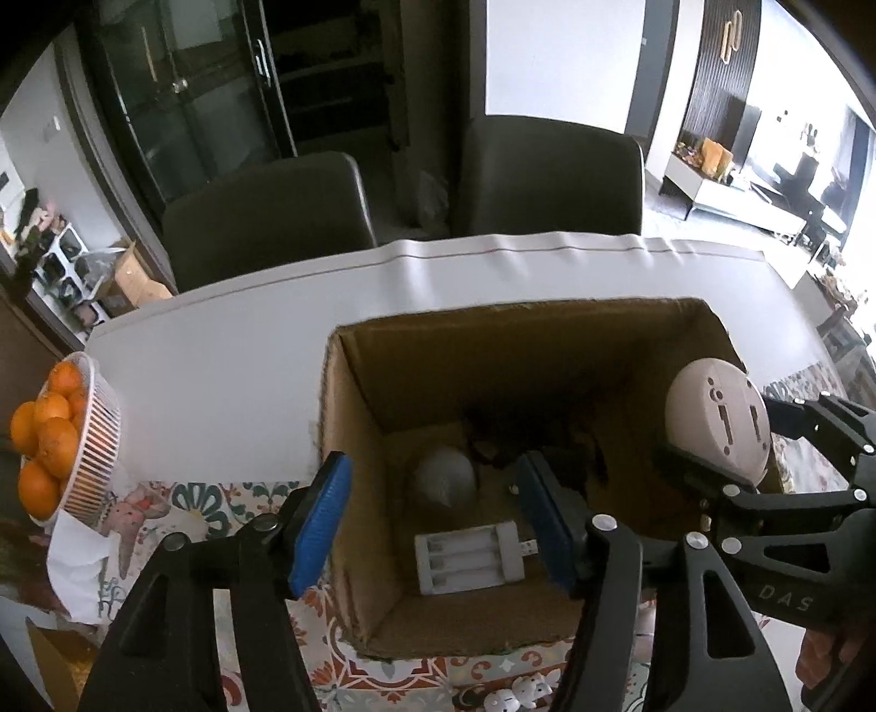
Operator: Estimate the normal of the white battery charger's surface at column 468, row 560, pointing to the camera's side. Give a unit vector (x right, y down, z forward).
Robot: x=-0.02, y=-0.49, z=-0.87
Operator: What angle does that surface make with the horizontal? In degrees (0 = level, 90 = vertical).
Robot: 4 degrees
